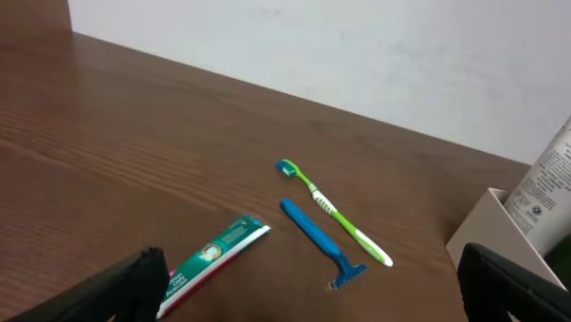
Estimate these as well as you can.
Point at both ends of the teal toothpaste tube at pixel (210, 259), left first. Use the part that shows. (151, 310) and (261, 216)
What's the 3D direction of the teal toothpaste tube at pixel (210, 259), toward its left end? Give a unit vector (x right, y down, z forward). [-0.51, 0.34, -0.79]
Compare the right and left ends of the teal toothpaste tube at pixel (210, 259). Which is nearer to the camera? Left.
